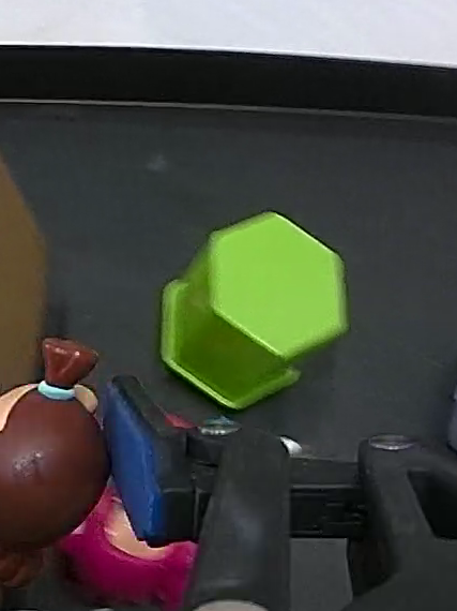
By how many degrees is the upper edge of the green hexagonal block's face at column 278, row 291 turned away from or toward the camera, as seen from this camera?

Away from the camera by 25 deg.

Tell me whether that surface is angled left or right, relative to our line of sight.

Right.

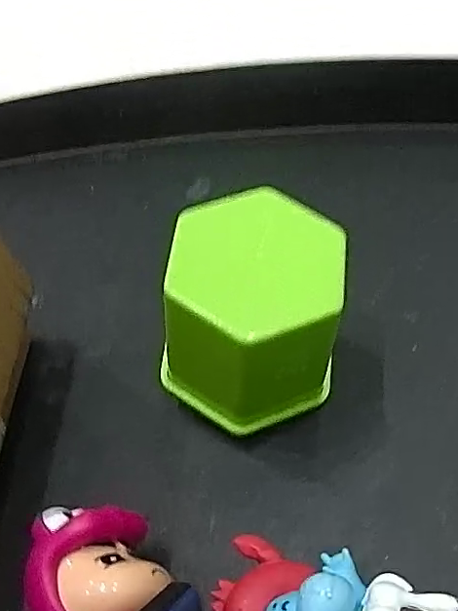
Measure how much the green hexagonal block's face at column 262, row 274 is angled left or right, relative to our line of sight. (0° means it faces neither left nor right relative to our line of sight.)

Right by 4 deg.

